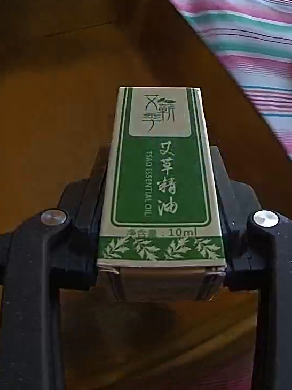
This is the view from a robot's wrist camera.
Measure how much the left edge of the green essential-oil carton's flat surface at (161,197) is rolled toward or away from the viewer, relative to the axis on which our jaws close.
Away by 1°
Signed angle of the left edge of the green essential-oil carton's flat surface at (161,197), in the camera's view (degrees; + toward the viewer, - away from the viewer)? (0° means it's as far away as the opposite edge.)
0
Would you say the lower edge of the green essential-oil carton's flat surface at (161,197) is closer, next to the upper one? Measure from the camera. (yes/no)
Yes
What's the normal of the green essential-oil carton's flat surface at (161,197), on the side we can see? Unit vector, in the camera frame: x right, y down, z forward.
(-0.03, -0.55, -0.83)
